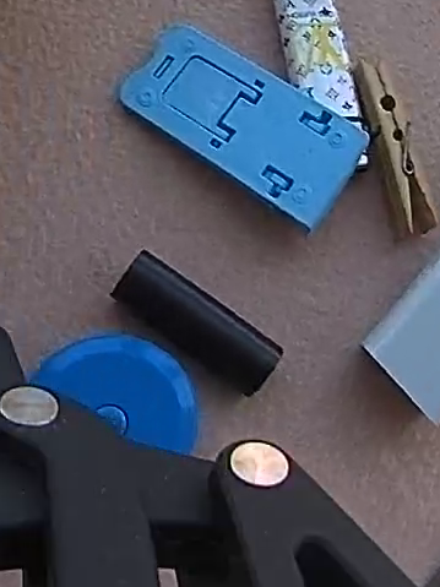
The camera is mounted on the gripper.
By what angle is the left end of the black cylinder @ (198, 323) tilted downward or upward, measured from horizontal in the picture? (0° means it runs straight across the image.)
36 degrees upward
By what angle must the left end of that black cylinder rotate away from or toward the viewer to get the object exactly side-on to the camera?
Turn it 3 degrees away from the viewer
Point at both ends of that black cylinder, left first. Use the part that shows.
(126, 270) and (270, 375)
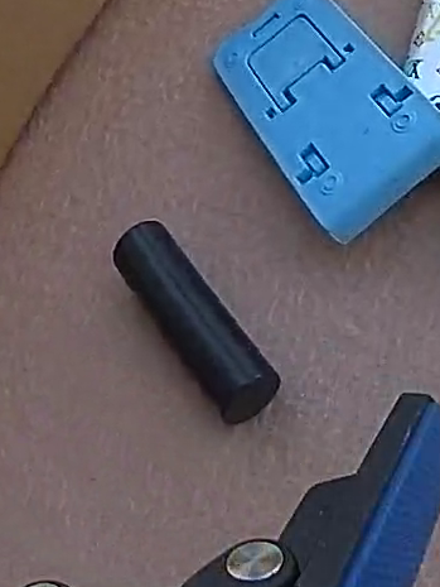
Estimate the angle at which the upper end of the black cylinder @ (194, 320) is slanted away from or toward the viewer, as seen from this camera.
30 degrees away from the viewer
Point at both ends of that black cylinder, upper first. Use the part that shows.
(133, 225) and (259, 412)
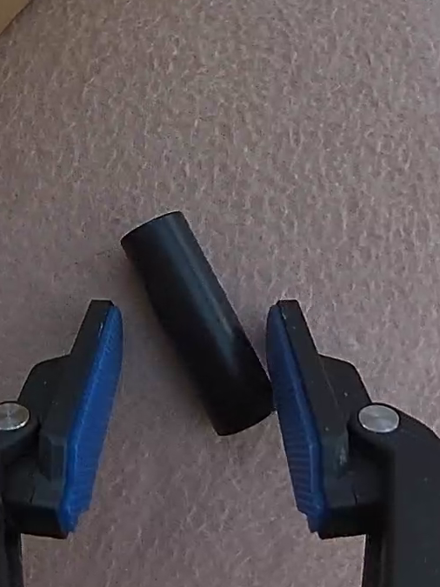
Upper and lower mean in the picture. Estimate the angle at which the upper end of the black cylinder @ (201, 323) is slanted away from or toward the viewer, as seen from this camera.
6 degrees toward the viewer
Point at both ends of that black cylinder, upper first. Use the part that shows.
(150, 221) and (254, 424)
